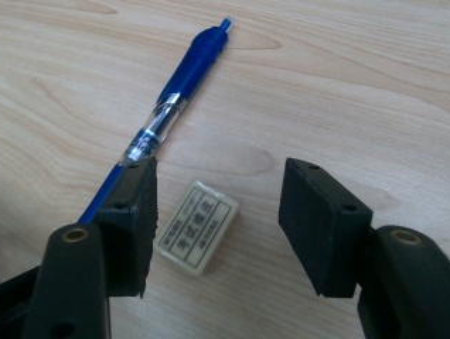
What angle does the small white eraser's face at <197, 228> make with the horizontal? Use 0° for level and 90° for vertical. 1 degree
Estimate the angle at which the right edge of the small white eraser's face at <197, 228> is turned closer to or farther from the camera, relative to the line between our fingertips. 8 degrees closer to the camera
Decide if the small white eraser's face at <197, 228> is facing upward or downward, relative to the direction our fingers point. upward
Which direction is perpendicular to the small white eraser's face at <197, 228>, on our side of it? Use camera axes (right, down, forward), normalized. x=-0.03, y=-0.32, z=-0.95
